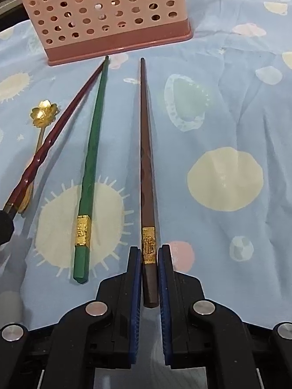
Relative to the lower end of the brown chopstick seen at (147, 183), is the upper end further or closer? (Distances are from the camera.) further
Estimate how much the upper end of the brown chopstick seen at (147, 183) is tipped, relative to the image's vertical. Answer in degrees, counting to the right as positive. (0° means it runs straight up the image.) -2
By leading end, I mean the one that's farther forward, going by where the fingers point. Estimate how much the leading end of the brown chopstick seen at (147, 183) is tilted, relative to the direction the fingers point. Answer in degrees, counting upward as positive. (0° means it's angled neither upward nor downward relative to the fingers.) 34
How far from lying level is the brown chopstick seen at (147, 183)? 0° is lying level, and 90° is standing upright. 7 deg
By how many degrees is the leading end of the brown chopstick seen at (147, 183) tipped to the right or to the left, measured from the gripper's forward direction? 3 deg to the left
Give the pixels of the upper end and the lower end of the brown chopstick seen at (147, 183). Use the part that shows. (143, 58) and (152, 307)
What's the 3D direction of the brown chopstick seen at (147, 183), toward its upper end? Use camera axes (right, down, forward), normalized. [-0.02, -0.77, 0.64]
